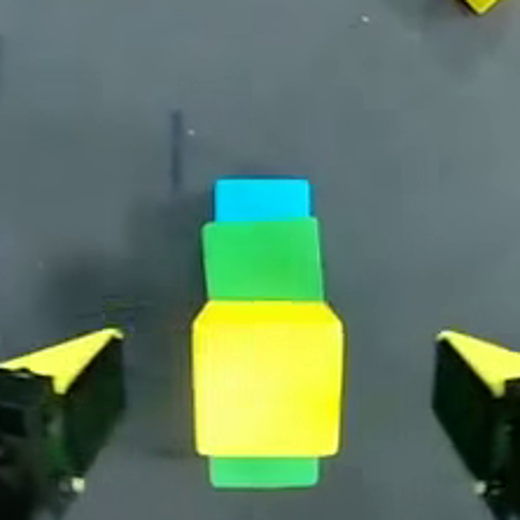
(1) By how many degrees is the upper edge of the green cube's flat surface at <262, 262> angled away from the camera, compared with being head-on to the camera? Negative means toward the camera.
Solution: -3
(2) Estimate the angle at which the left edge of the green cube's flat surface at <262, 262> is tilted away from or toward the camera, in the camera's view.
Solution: 2 deg toward the camera
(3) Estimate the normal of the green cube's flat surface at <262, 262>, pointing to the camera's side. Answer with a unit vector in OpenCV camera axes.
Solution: x=0.03, y=0.05, z=-1.00
